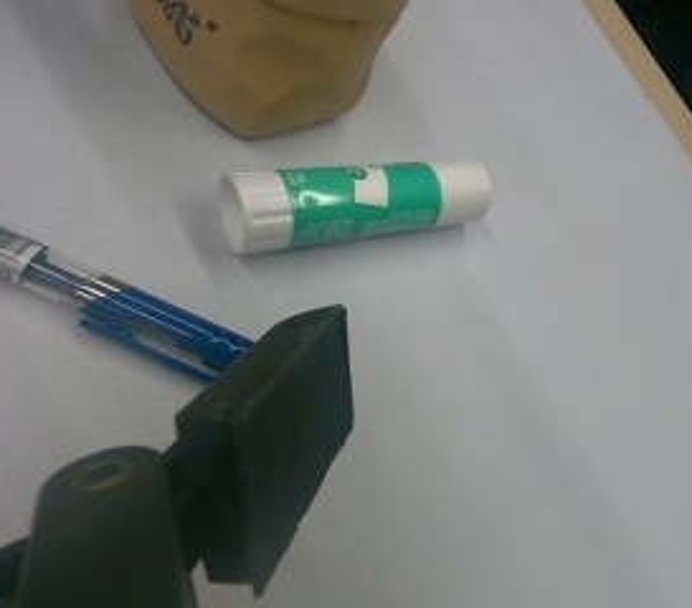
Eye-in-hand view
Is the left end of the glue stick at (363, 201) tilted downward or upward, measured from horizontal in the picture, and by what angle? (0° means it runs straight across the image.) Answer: 6° downward.
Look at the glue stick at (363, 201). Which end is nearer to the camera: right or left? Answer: The left end.
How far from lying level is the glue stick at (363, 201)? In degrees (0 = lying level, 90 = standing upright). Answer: 1°.
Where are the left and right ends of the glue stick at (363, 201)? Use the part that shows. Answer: (221, 216) and (491, 188)
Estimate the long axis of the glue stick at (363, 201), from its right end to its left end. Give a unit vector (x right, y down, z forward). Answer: [-0.88, 0.21, -0.42]
